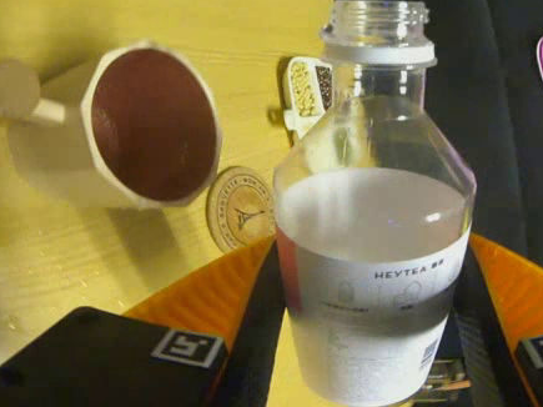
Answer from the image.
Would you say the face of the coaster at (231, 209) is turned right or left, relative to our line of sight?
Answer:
Right
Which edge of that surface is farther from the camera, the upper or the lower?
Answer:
The upper edge
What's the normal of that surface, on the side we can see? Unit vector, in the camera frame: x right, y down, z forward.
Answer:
(0.73, -0.22, -0.64)
